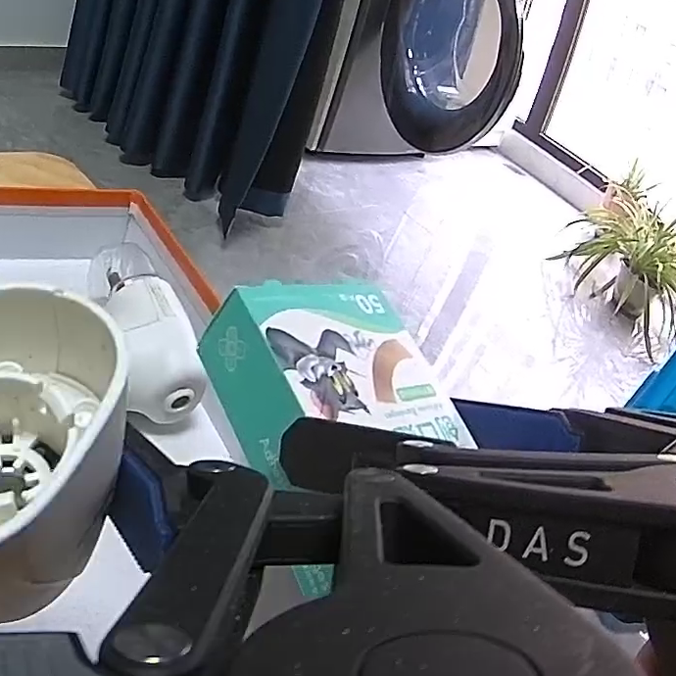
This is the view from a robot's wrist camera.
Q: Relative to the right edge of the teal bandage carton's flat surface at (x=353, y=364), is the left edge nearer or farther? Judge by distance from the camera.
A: nearer
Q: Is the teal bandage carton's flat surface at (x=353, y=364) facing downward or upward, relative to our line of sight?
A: up
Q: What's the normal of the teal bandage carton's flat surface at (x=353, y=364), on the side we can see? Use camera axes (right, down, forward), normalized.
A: [0.53, -0.64, -0.55]
